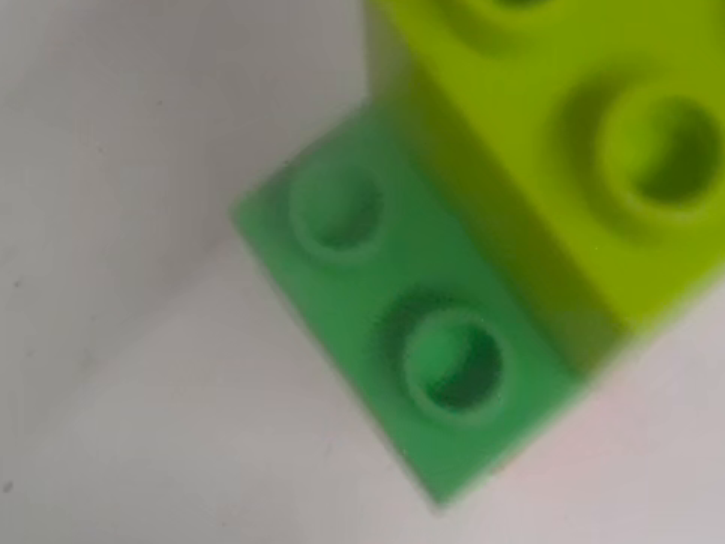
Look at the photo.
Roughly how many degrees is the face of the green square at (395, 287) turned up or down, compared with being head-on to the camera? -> 6° up
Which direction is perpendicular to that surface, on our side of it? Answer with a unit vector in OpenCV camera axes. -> x=-0.12, y=-0.11, z=-0.99
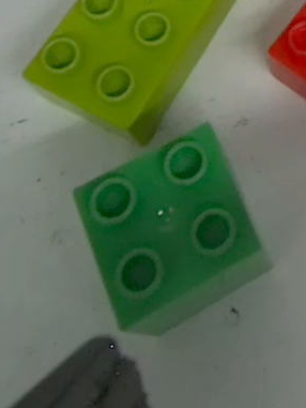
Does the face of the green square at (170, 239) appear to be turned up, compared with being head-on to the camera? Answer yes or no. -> yes
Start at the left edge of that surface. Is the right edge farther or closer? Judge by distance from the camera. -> closer
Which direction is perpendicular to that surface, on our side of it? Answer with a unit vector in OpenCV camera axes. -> x=-0.24, y=-0.18, z=-0.95
